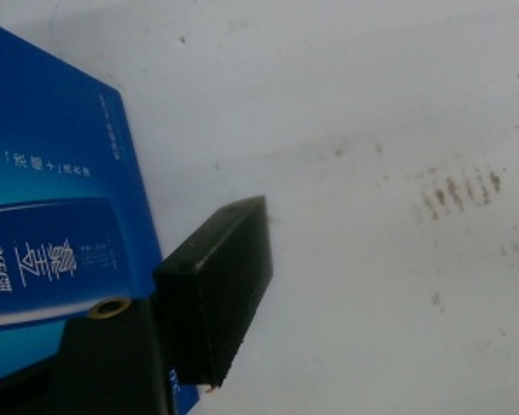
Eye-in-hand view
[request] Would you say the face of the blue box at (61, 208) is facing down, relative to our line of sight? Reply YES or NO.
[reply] NO
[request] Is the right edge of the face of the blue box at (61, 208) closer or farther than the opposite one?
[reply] farther
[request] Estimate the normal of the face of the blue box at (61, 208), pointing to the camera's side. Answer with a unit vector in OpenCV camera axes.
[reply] [0.94, -0.25, -0.23]
